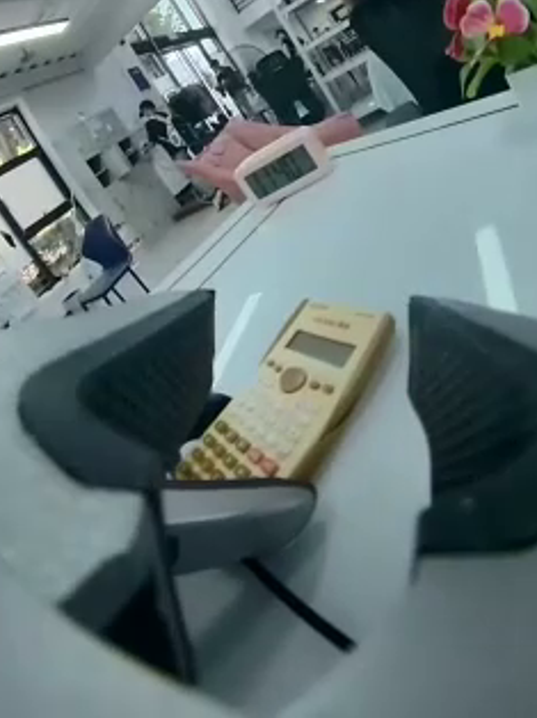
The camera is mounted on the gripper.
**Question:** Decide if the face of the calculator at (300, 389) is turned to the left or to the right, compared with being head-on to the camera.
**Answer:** to the left

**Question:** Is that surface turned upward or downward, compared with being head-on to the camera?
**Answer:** upward

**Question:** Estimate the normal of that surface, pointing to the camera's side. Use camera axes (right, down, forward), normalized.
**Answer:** x=-0.59, y=-0.51, z=-0.63

